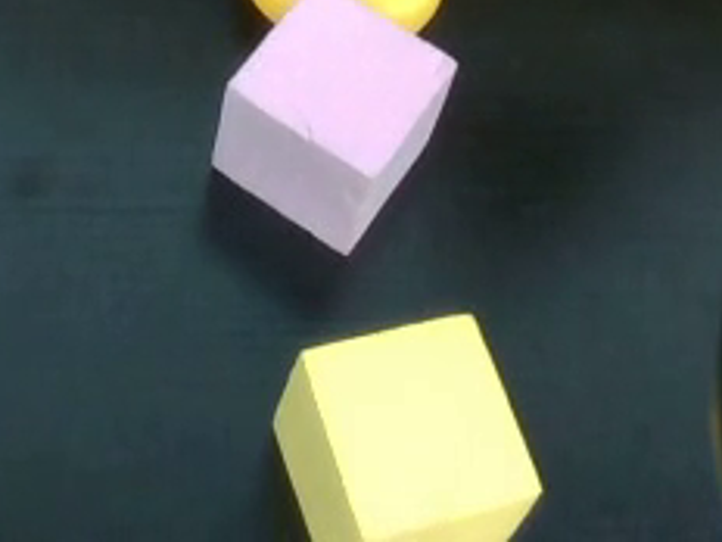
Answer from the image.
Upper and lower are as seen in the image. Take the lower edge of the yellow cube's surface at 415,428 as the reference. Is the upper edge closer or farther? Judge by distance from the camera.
farther
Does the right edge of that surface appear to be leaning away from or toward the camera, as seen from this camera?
away
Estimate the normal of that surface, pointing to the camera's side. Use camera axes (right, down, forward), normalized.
[0.16, -0.41, -0.90]
